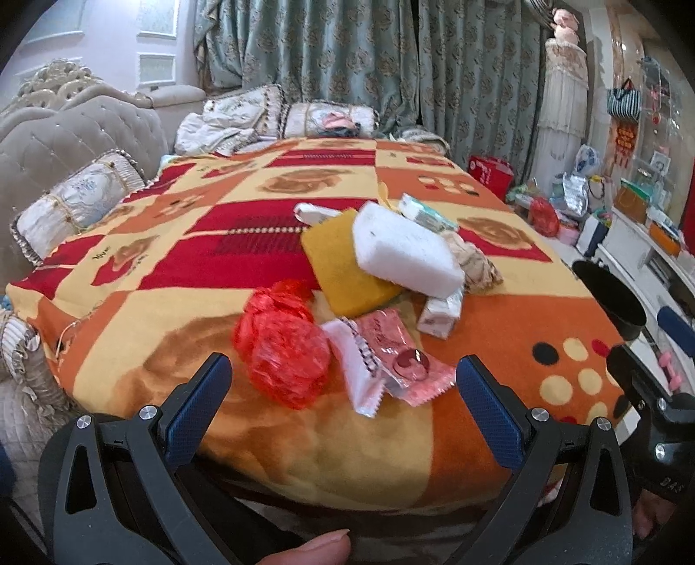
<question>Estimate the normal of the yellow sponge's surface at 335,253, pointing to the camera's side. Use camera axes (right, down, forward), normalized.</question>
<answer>(-0.25, -0.47, -0.84)</answer>
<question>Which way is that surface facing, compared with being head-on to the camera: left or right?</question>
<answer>Left</answer>
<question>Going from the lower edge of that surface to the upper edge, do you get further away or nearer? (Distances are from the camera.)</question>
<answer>Further away</answer>
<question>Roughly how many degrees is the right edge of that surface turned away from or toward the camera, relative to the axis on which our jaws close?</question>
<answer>Toward the camera by 16°</answer>
